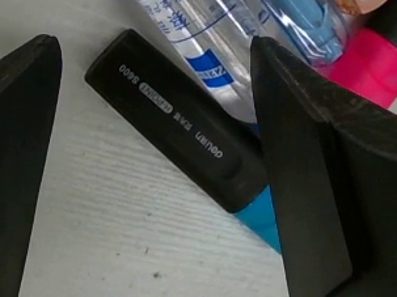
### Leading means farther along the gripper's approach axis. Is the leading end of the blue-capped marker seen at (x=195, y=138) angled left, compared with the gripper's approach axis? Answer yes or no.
yes

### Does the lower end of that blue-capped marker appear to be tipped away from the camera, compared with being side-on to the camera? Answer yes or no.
yes

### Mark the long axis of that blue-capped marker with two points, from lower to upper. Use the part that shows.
(x=293, y=236) and (x=106, y=48)

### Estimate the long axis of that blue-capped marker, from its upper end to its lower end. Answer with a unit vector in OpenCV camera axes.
[0.67, 0.64, 0.38]

